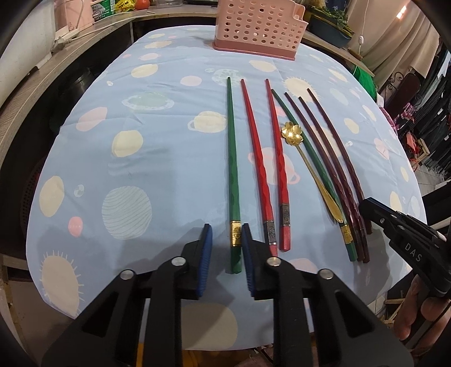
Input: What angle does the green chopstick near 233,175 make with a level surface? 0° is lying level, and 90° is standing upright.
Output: 1°.
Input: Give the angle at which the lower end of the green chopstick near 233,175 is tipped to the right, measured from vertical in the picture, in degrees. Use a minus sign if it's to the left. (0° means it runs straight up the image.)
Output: 2
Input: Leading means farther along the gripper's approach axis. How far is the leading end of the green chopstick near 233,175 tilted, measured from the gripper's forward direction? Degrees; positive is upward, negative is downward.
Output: 49
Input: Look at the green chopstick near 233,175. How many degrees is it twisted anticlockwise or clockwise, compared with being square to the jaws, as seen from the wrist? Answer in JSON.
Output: {"direction": "anticlockwise", "degrees": 1}
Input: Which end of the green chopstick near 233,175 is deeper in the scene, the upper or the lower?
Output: Upper.
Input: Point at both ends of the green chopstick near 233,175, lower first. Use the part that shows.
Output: 236,273 and 228,77
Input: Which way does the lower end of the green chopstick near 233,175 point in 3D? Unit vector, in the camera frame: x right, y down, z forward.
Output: (0.02, 0.90, -0.43)
